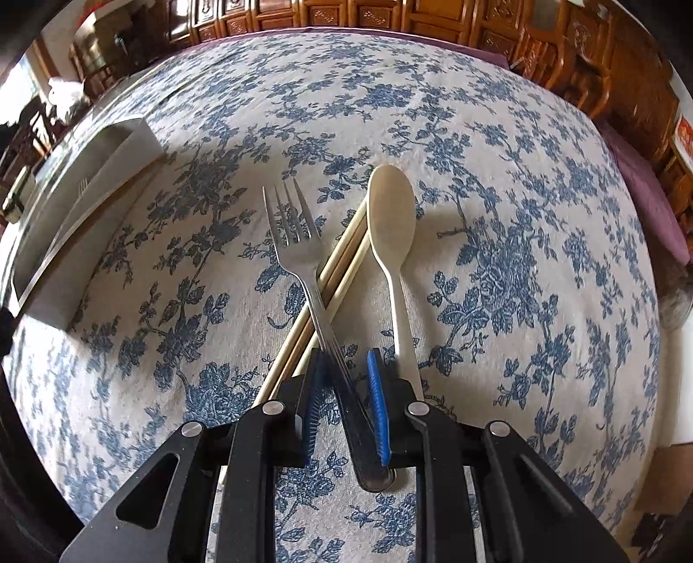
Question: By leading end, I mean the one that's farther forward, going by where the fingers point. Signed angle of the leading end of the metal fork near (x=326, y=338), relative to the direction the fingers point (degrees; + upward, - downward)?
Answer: 52

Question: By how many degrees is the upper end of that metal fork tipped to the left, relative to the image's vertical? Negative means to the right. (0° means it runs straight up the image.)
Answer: 18

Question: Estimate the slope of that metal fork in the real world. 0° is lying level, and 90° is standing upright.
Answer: 2 degrees.

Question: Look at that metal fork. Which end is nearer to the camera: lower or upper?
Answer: Lower.

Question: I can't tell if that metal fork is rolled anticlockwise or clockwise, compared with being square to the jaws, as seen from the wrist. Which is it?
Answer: Anticlockwise.

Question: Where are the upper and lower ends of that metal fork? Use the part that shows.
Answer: (x=279, y=181) and (x=380, y=491)

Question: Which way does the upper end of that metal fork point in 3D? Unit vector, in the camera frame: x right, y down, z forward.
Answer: [-0.32, -0.86, 0.40]

